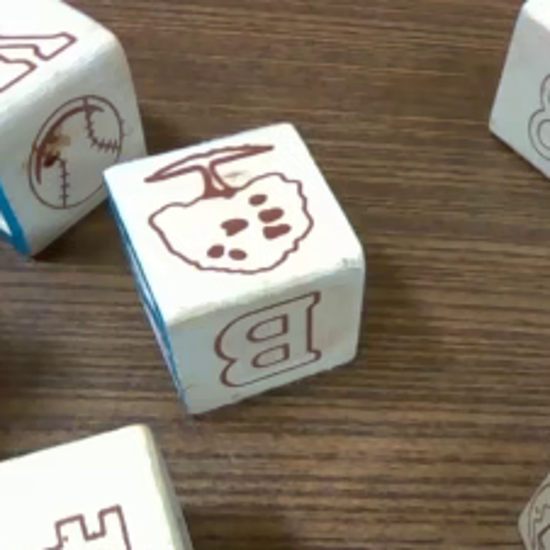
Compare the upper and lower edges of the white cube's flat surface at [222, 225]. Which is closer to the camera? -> Lower
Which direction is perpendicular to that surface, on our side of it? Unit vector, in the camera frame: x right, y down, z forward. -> (-0.03, -0.61, -0.79)
